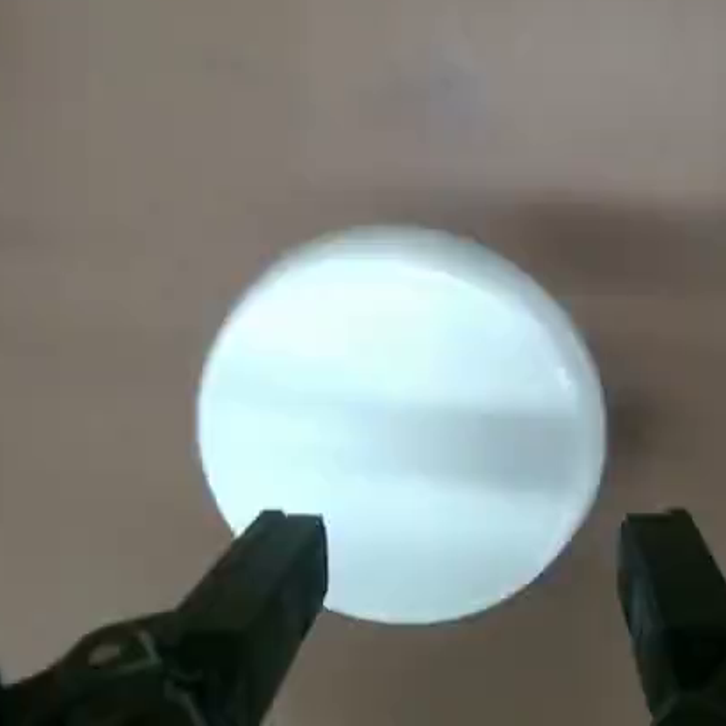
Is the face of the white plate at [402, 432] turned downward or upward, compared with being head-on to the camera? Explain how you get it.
Normal (right, down, forward): (-0.31, 0.31, -0.90)
Result: down
